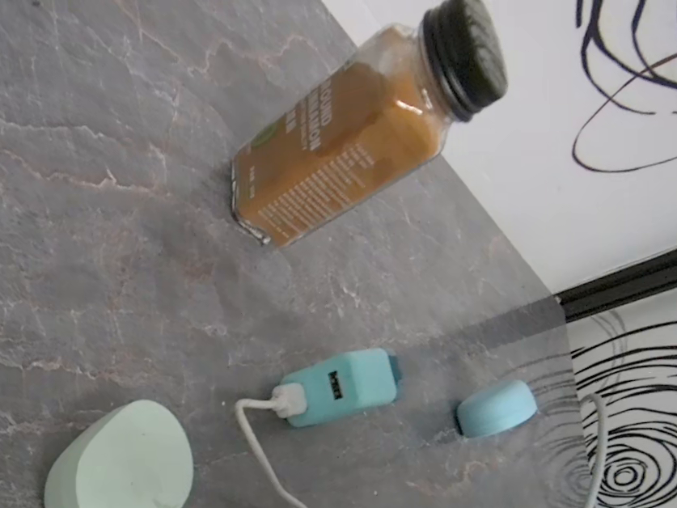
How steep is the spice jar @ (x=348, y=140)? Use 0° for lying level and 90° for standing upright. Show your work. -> Ends: right (x=496, y=31); left (x=235, y=222)
Axis, left to right (right, down, forward): [0.85, -0.42, -0.32]
Up: [0.84, -0.39, -0.37]
Result: 87°
